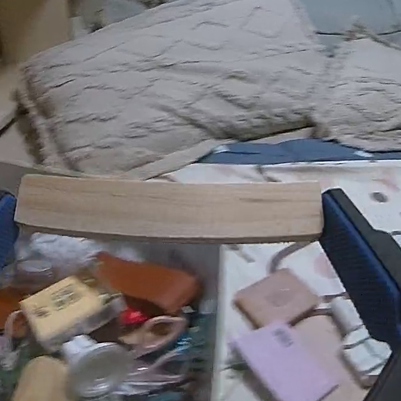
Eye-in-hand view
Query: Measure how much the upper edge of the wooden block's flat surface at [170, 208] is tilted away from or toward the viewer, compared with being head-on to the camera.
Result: away by 11 degrees
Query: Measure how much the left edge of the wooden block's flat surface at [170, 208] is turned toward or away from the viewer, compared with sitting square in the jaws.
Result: away by 4 degrees
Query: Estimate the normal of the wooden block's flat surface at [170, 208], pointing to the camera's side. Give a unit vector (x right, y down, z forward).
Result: x=0.05, y=-0.22, z=-0.97
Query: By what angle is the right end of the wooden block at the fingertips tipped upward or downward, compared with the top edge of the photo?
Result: down by 2 degrees
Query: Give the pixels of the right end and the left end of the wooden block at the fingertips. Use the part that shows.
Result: [322, 212] and [16, 200]
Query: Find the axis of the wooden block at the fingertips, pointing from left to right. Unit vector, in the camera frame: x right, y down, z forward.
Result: x=1.00, y=0.03, z=0.04
